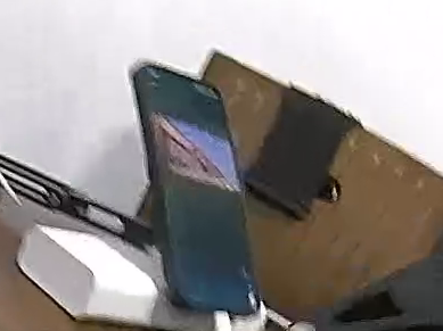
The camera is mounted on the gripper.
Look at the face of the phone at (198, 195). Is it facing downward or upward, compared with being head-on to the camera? up
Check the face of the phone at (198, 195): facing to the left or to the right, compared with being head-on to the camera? right
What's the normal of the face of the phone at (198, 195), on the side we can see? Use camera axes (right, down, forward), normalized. [0.74, -0.32, -0.60]
